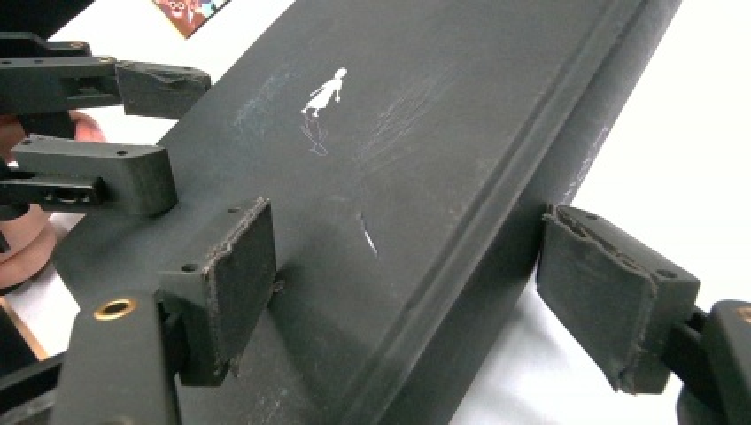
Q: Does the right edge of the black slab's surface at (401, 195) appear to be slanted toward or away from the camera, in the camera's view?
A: toward the camera
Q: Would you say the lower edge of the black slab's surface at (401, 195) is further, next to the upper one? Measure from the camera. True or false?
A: false
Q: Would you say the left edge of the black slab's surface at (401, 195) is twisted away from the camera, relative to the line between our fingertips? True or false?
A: true
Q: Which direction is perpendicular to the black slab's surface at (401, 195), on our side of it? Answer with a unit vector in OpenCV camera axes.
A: (-0.34, -0.49, -0.81)
